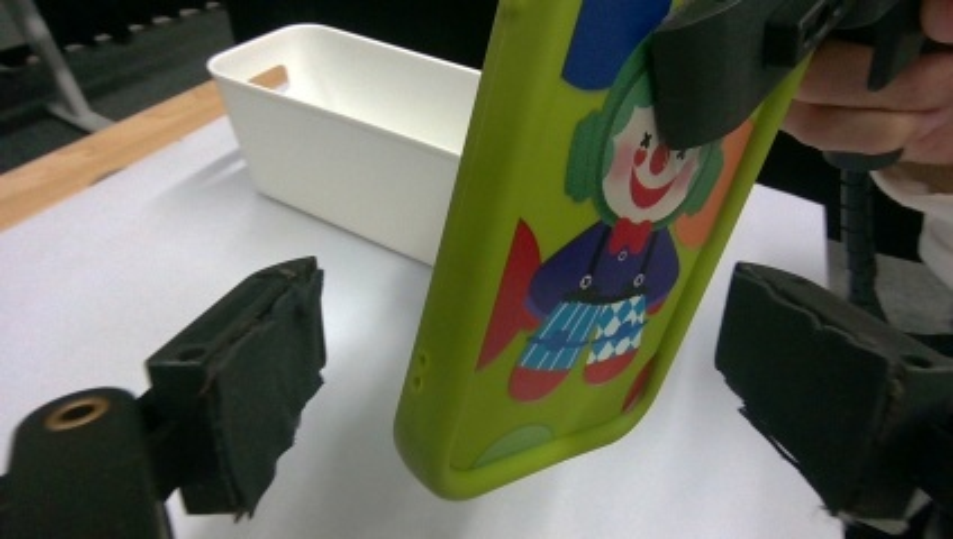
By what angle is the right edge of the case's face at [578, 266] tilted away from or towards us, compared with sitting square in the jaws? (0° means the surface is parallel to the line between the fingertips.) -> 36° away from us
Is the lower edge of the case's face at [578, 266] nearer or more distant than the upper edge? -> more distant
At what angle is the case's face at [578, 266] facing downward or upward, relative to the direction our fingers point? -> 13° downward
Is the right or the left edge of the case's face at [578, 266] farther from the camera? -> the right edge
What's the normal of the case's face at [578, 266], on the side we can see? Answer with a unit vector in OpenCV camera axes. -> [0.58, 0.41, -0.70]
